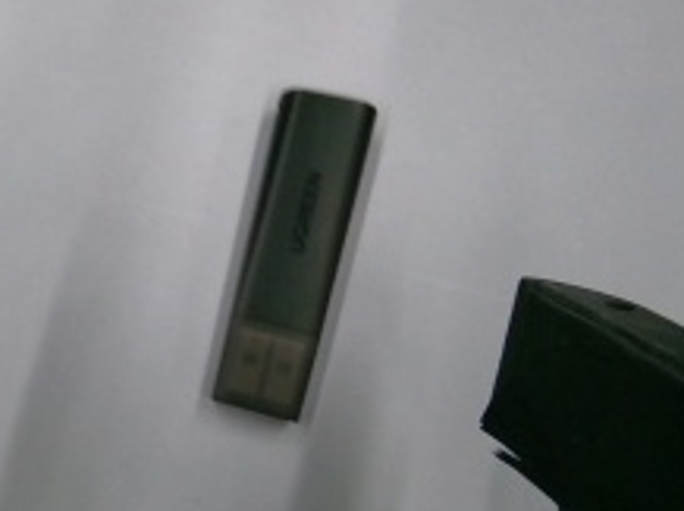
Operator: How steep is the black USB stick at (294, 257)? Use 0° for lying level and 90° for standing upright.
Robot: 3°
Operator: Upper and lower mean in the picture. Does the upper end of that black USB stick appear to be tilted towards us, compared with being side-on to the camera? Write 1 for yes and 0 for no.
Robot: 0
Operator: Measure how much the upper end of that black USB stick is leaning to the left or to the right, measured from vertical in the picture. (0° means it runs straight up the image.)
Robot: 13° right
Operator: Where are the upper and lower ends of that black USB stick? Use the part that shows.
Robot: (333, 94) and (256, 412)
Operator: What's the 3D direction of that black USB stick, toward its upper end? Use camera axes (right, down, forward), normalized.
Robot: (0.20, -0.96, 0.21)
